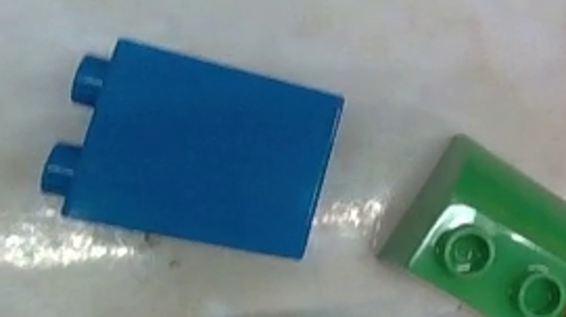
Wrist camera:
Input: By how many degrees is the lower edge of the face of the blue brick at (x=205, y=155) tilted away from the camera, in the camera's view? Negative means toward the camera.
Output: -4
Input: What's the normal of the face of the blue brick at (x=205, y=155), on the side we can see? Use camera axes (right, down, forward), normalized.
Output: (0.05, -0.06, -1.00)
